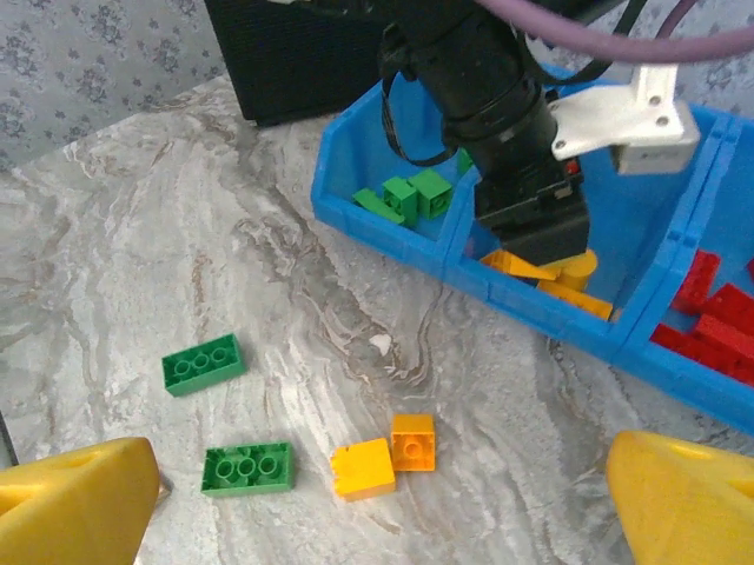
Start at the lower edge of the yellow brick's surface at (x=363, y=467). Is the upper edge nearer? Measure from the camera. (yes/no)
no

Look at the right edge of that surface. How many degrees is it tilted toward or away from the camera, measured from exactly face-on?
toward by 6°

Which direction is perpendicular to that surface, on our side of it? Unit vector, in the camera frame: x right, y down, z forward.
[-0.08, -0.59, -0.81]

